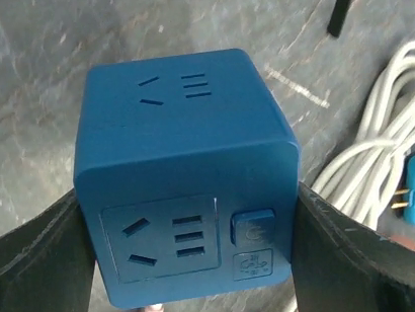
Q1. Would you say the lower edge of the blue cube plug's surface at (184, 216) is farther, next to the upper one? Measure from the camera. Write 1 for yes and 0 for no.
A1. 1

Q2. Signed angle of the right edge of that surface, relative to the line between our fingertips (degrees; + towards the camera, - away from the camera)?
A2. -9

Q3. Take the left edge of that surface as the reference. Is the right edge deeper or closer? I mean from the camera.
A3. deeper

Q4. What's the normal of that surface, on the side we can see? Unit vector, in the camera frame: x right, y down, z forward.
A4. x=0.18, y=0.48, z=-0.86

